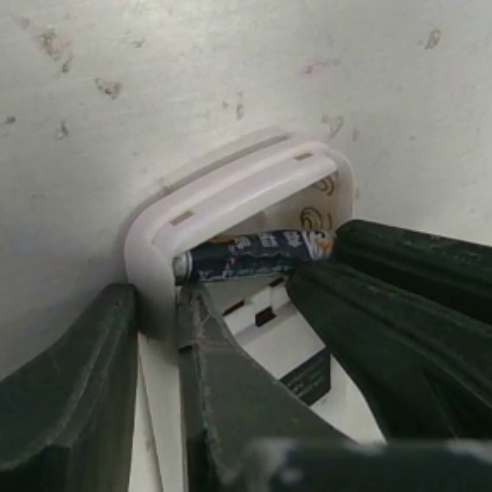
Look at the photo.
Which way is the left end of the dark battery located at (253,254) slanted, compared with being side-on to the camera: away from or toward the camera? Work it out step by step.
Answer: Ends: left (173,268); right (334,240)
Axis, right to left (right, down, forward): x=-0.79, y=0.13, z=-0.60
Result: toward
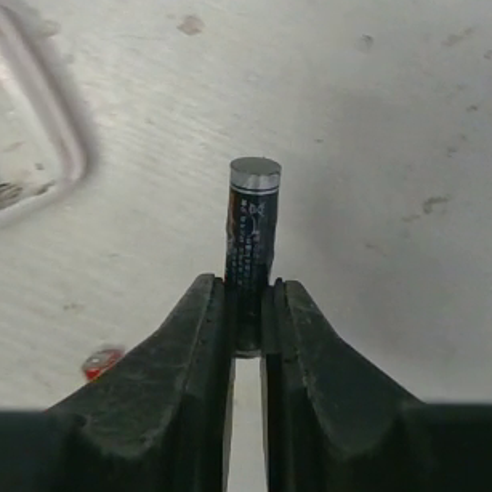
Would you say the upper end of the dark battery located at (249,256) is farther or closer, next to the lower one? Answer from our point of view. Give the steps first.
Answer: Ends: upper (256,157); lower (242,356)
Axis, lower to upper (right, down, forward): x=0.06, y=-0.92, z=-0.38
Result: closer
